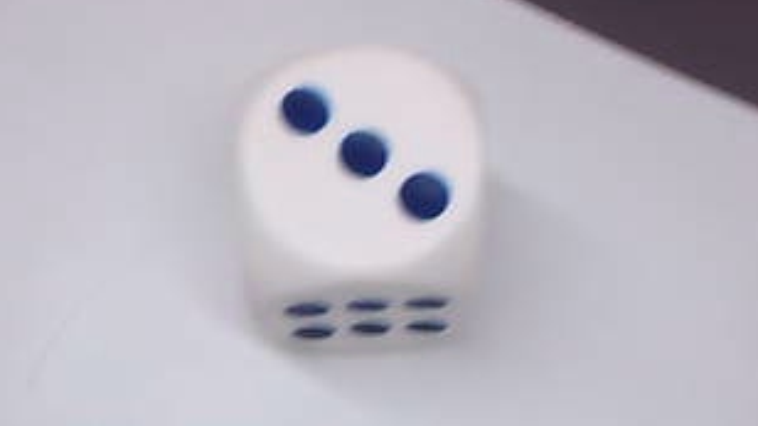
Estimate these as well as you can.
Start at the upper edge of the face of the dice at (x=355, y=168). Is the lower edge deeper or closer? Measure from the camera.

Closer.

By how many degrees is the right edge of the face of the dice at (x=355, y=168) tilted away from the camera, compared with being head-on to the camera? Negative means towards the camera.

-2

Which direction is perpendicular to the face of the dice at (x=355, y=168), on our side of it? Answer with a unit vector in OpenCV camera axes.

x=-0.02, y=-0.37, z=-0.93

